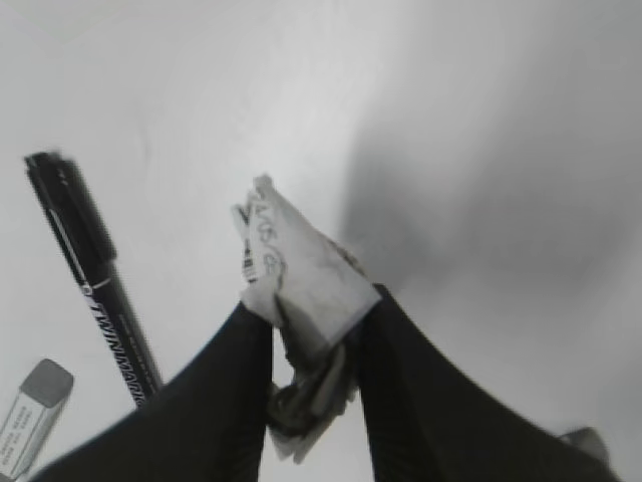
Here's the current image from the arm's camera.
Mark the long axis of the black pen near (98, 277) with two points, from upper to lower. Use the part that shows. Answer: (44, 151) and (149, 400)
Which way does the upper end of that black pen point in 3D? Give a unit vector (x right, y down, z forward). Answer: [-0.26, -0.92, -0.30]
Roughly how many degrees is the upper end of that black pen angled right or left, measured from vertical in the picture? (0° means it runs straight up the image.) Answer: left by 23 degrees
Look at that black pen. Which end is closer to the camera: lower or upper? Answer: upper
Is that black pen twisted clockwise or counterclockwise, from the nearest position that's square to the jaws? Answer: counterclockwise
